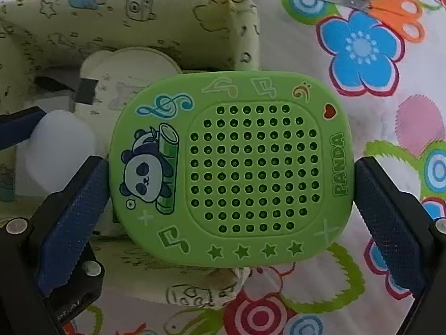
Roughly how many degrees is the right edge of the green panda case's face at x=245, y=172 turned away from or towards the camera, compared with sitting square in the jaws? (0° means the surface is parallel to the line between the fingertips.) 0°
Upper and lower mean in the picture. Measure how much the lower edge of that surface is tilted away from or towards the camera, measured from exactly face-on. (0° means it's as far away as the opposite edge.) 1° away from the camera
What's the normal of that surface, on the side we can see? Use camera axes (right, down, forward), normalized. (-0.03, -0.01, -1.00)
